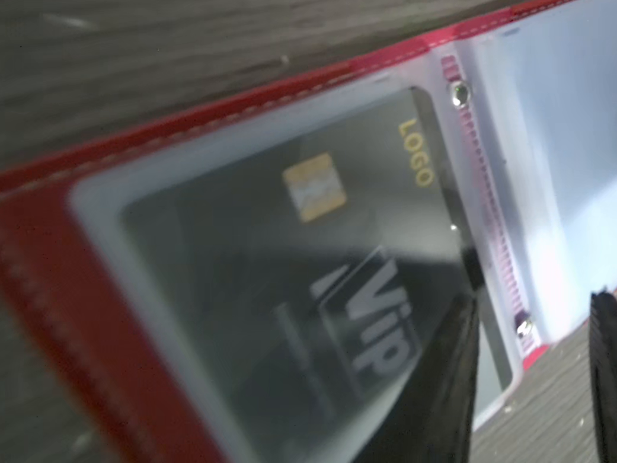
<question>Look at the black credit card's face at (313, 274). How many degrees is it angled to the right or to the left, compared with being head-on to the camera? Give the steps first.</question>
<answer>Normal (right, down, forward): [0.11, 0.34, -0.93]
Result: 9° to the right.</answer>
